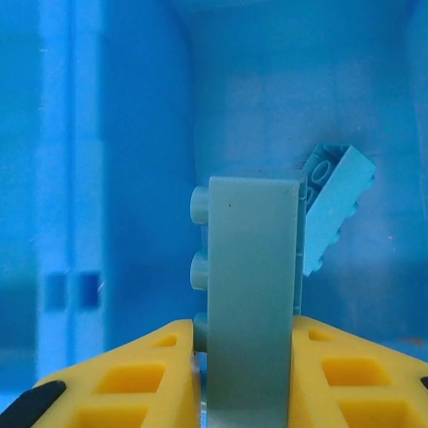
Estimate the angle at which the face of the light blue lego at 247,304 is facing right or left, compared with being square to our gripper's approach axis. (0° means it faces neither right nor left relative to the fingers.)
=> Left by 7 deg
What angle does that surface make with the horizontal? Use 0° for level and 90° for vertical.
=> 12 deg
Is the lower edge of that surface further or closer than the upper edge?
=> Further
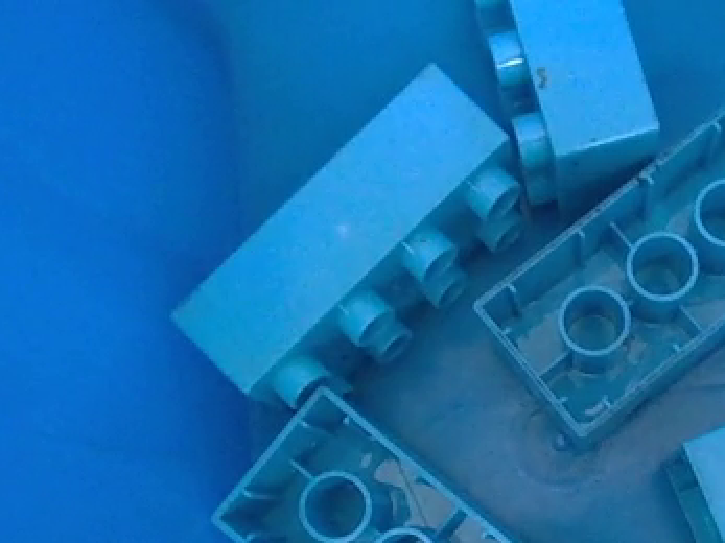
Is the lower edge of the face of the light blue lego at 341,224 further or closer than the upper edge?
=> Closer
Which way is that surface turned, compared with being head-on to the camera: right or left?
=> Left
